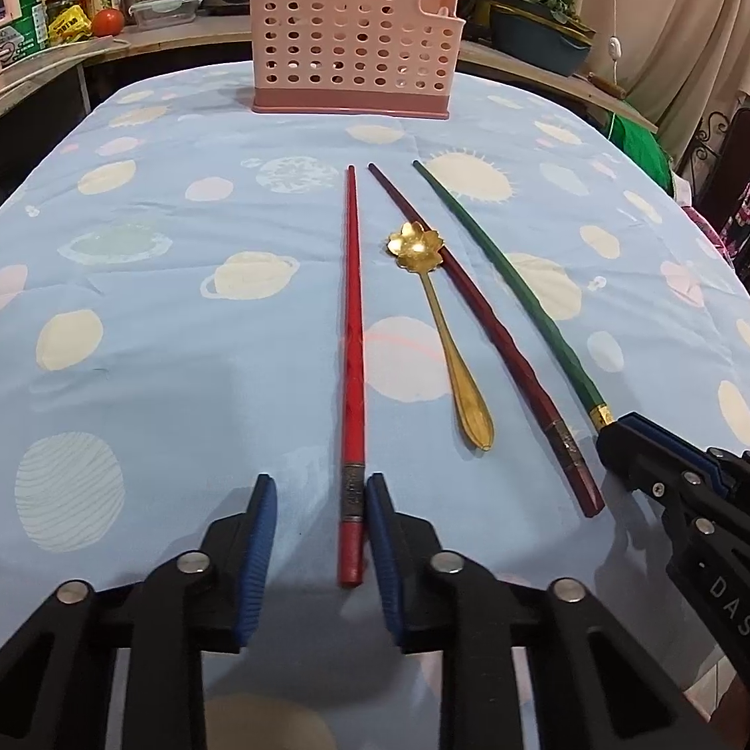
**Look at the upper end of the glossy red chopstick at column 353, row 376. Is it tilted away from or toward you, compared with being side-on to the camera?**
Away from me

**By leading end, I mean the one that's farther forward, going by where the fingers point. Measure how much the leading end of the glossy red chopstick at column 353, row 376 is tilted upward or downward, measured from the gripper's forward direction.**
41 degrees upward

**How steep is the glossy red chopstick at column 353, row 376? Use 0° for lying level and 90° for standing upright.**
0 degrees

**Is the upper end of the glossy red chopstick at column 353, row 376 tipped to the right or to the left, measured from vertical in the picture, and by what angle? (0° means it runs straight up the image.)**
0 degrees

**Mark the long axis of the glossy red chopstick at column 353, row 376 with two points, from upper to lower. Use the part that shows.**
column 351, row 166 and column 349, row 586

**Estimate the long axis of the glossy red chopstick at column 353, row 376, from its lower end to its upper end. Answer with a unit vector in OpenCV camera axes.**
x=-0.03, y=-0.83, z=0.56

